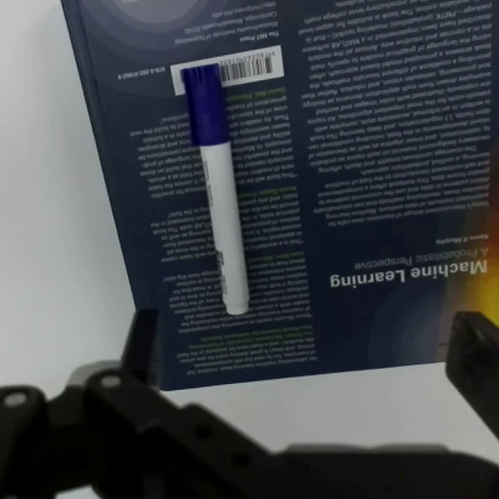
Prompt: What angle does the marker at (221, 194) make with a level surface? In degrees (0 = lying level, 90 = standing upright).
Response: 0 degrees

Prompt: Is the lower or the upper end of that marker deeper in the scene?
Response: lower

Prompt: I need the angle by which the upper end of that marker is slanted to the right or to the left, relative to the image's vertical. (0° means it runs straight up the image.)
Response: 9 degrees left

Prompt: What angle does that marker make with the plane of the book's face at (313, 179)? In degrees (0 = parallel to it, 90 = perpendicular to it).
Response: 1 degree

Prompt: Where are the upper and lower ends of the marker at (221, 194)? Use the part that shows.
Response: (200, 66) and (241, 314)

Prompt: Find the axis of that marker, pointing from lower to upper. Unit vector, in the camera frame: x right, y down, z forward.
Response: [-0.14, -0.93, -0.34]

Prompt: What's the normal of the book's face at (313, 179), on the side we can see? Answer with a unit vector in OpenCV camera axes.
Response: [0.00, 0.33, -0.94]

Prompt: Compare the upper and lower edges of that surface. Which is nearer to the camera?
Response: upper

